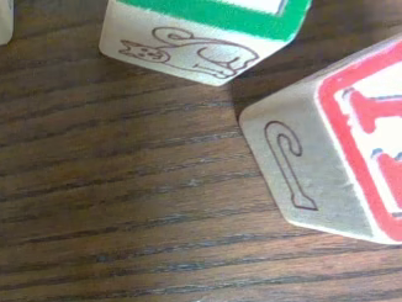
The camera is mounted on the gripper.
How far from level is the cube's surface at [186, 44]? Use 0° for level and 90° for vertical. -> 90°.
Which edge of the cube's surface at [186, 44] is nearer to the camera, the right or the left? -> The right edge.
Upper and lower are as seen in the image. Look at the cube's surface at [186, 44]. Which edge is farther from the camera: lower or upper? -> The lower edge.
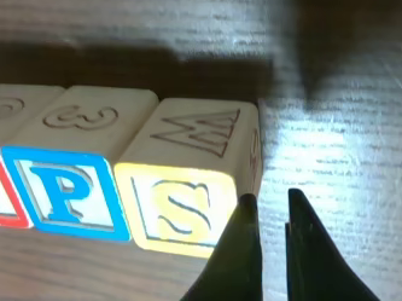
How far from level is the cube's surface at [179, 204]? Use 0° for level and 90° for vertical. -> 3°.
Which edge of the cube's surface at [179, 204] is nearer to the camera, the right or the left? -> The right edge.
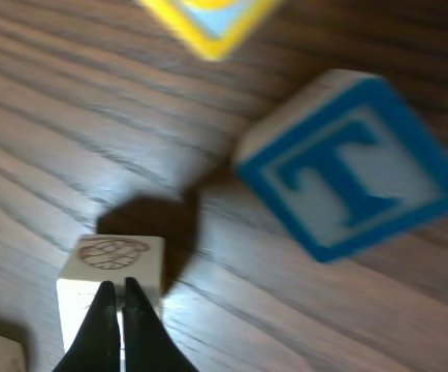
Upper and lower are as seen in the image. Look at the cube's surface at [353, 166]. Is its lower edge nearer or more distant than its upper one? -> More distant.
